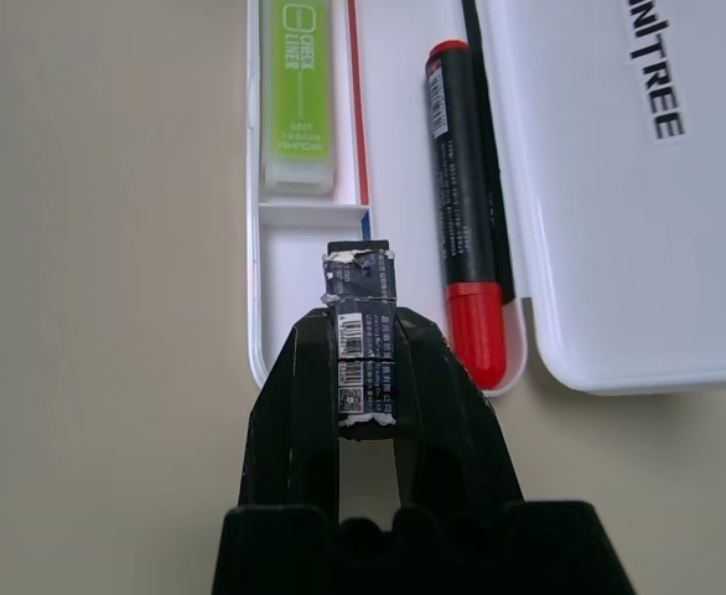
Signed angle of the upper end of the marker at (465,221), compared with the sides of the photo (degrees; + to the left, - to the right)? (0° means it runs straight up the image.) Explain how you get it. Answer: Ends: upper (446,41); lower (482,389)
Result: 6
